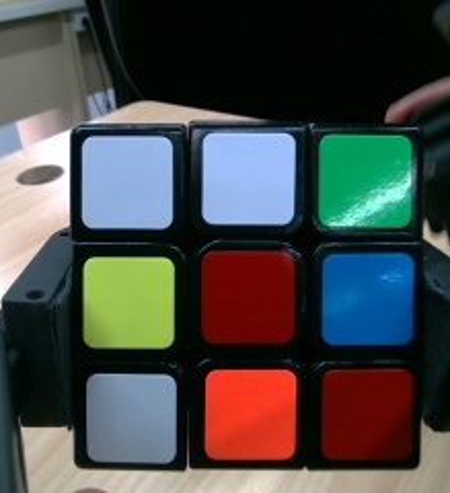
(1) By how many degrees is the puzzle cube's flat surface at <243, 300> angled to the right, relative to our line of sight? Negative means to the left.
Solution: 4
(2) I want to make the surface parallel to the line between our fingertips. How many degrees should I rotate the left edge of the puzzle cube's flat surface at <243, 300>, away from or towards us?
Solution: turn it towards us by 3 degrees
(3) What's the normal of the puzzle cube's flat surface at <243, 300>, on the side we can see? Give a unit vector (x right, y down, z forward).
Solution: (0.04, 0.05, -1.00)
